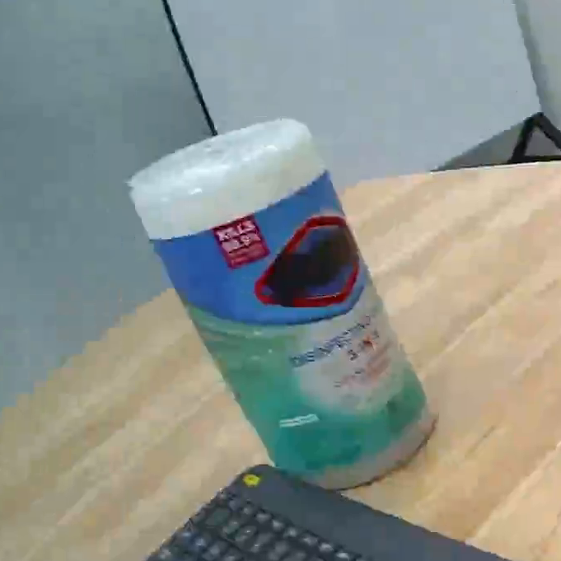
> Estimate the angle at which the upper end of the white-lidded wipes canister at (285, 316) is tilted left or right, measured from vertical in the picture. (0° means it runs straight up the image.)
Left by 23°.
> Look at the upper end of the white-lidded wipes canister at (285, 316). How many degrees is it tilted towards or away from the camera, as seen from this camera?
Towards by 20°.
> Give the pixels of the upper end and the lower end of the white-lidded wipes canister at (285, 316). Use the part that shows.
(214, 136) and (363, 482)
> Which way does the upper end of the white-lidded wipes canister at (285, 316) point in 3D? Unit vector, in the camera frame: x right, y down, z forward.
(-0.35, -0.89, -0.29)
